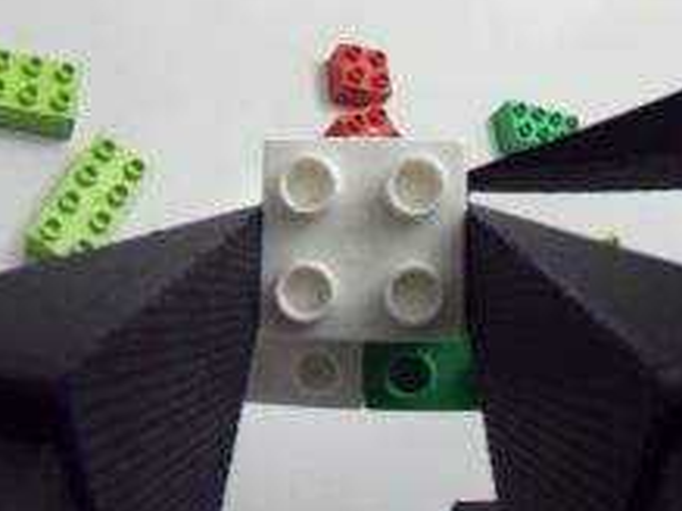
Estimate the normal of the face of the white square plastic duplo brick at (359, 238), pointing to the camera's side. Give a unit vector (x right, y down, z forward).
x=0.00, y=0.21, z=-0.98
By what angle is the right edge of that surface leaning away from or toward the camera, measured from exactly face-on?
away by 2°
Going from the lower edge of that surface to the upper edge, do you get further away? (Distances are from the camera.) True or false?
false
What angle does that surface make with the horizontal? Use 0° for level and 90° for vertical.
44°
